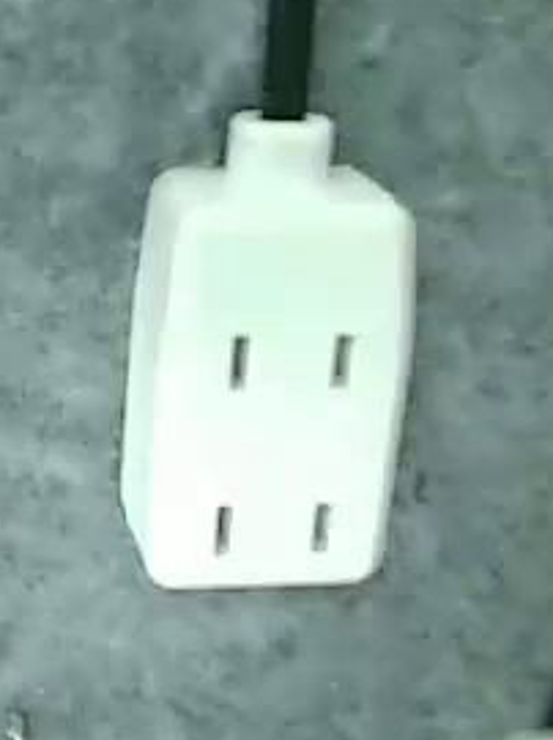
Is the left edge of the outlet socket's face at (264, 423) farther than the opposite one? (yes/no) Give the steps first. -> Normal (right, down, forward): (0.24, 0.41, -0.88)
Result: no
